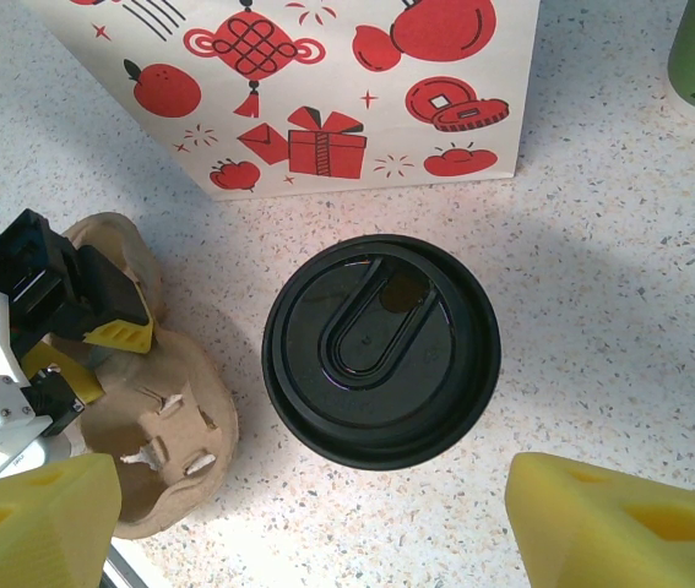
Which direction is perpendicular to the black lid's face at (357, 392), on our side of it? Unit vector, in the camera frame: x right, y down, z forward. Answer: [-0.25, -0.25, -0.94]
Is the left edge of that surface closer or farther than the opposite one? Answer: farther
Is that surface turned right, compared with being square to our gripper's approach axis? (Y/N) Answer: N
